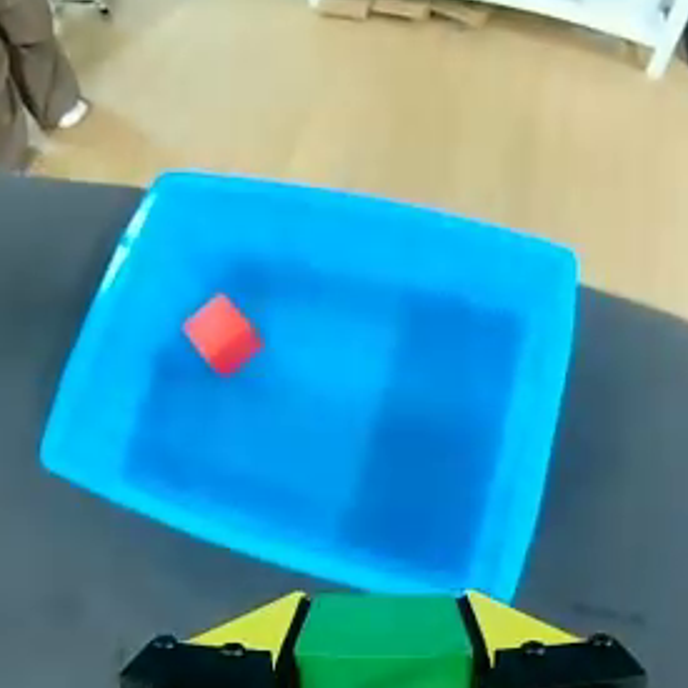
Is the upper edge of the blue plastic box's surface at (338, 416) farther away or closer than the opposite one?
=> farther away
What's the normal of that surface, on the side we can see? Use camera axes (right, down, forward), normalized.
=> (-0.11, -0.34, -0.93)
